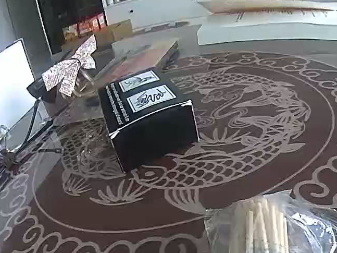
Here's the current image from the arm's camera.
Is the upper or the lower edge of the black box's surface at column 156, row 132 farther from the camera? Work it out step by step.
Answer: Normal (right, down, forward): (0.26, 0.37, -0.89)
Result: The lower edge.
